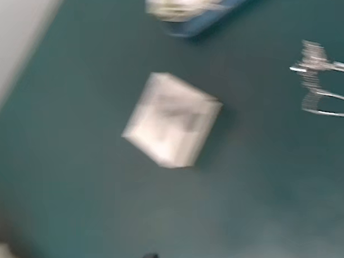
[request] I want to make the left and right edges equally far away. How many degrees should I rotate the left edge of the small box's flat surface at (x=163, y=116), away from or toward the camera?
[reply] Turn it 45 deg toward the camera.
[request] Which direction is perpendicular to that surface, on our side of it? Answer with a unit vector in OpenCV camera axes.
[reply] x=-0.67, y=-0.24, z=-0.70
